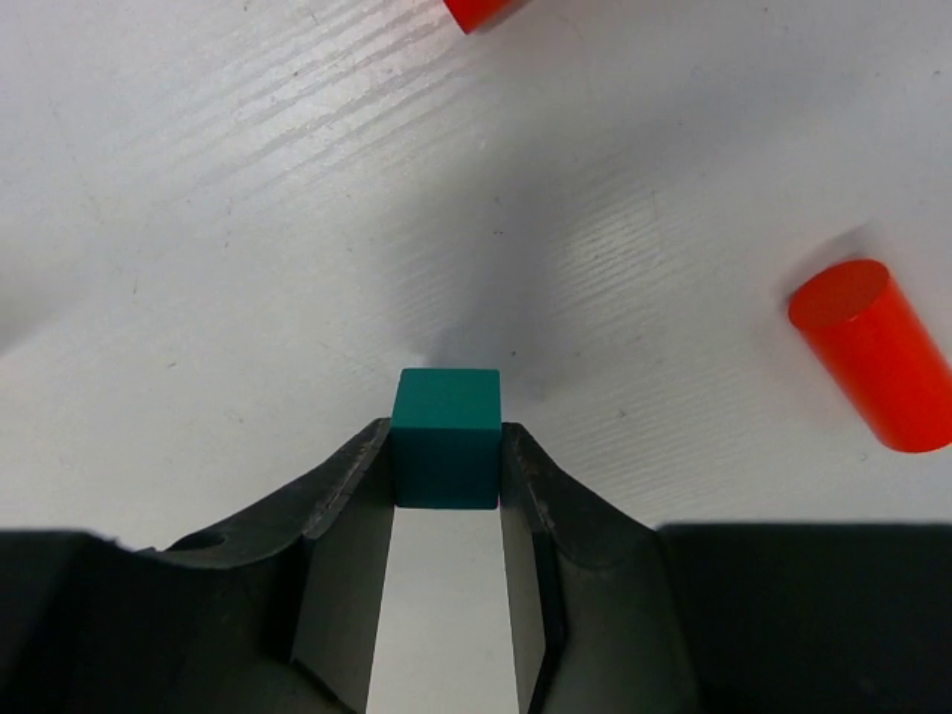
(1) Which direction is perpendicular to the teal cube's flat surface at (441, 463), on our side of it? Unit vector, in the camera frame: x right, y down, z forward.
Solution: [-0.01, 0.44, -0.90]
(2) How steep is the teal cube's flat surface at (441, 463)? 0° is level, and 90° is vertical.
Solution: 2°
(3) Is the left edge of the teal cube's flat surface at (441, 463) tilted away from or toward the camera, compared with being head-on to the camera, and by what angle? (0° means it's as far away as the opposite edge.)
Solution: 4° away
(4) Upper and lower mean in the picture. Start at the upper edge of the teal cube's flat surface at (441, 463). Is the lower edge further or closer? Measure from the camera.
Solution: further
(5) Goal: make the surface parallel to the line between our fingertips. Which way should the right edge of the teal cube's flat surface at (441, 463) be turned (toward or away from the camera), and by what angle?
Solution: turn it 1° away from the camera
